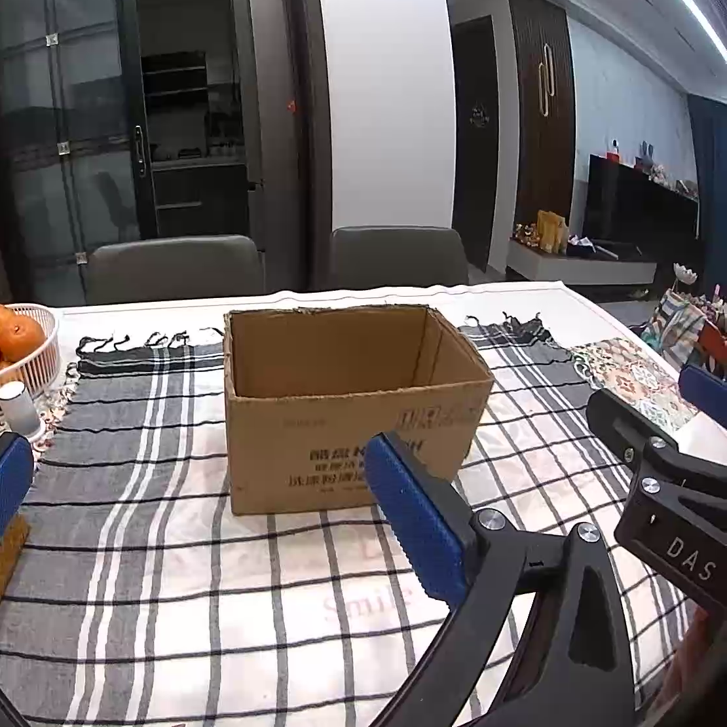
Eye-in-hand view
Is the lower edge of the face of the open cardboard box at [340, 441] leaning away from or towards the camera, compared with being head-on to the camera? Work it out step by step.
Normal (right, down, forward): x=0.26, y=0.57, z=-0.78
Result: away from the camera
